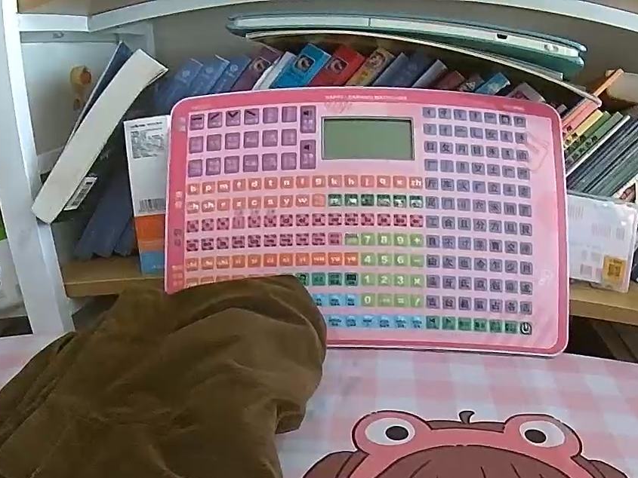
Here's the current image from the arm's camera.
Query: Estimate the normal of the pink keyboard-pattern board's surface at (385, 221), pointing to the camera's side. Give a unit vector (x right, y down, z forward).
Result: (-0.07, -0.19, -0.98)
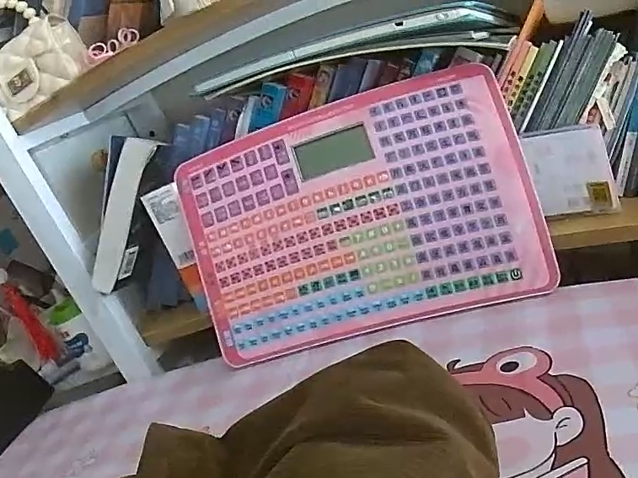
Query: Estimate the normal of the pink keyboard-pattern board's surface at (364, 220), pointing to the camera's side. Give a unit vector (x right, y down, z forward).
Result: (-0.33, -0.12, -0.94)
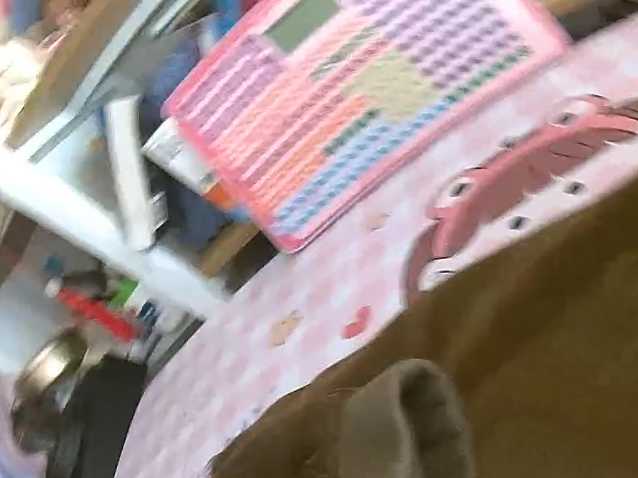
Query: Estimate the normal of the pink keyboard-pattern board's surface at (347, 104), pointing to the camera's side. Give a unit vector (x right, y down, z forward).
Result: (-0.35, 0.16, -0.92)
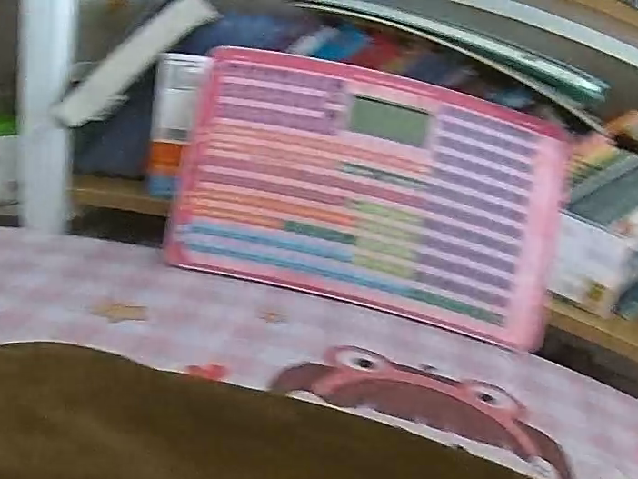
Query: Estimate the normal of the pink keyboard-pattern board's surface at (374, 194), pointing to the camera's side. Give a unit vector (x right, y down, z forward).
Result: (0.00, -0.20, -0.98)
